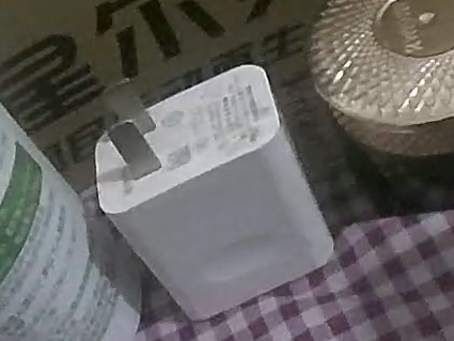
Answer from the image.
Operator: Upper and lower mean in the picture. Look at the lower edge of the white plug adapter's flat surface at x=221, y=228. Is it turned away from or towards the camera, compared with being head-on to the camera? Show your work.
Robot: Normal (right, down, forward): [0.18, 0.67, -0.72]
Result: Away
